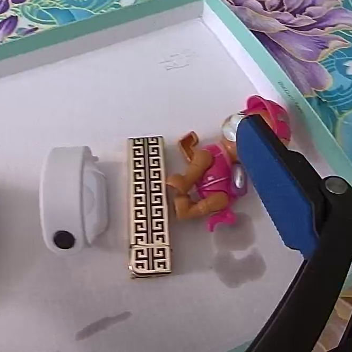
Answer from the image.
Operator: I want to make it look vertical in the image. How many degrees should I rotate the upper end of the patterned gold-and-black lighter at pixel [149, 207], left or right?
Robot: Turn it 2 degrees right.
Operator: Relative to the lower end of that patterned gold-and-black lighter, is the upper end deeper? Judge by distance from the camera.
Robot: Yes.
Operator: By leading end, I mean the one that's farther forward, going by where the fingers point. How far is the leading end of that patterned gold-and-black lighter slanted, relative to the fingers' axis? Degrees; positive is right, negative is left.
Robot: 1
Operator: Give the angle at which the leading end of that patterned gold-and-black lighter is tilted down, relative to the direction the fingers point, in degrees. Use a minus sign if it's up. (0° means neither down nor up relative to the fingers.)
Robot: -28
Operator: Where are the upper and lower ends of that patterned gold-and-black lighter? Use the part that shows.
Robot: [145, 136] and [151, 277]
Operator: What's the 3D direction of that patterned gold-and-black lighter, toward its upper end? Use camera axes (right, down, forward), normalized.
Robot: [-0.10, -0.93, 0.35]
